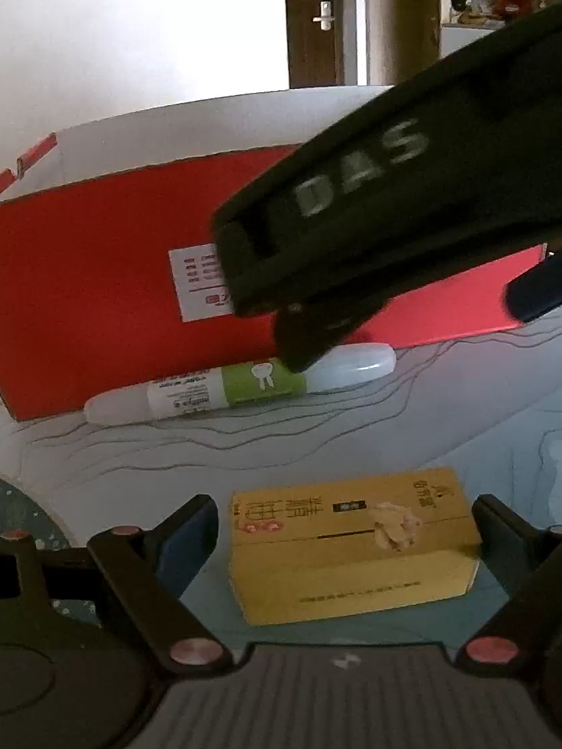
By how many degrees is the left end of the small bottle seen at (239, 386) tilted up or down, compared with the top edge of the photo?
9° down
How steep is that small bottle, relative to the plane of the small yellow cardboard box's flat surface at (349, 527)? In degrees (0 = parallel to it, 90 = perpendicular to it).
0°
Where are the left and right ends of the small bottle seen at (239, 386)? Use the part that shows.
(83, 411) and (396, 361)
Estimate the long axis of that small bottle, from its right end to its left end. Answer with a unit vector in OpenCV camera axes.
(-0.99, 0.15, -0.04)
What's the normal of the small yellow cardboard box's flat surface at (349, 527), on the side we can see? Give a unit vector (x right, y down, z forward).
(-0.09, -0.76, -0.65)
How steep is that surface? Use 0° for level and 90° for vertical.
3°
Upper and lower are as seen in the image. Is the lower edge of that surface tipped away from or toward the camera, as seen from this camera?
Toward
